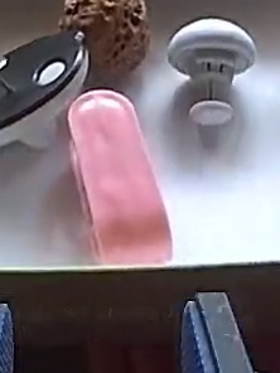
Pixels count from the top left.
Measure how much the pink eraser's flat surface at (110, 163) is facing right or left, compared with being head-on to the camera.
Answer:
2° right
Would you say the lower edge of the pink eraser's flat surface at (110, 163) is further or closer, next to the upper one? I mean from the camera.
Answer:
closer
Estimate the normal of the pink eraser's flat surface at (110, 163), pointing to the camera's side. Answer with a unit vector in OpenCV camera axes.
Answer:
[0.06, -0.52, -0.85]
